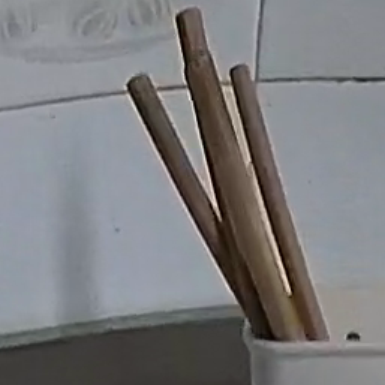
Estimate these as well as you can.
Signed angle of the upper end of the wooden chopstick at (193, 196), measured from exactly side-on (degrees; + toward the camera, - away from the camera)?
15
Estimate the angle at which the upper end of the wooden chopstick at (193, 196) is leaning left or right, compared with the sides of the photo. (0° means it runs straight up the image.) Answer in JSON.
{"direction": "left", "degrees": 26}
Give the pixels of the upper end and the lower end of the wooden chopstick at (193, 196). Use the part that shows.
(136, 75) and (255, 317)
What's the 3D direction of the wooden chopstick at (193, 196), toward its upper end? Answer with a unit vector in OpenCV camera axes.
(-0.45, -0.86, -0.24)
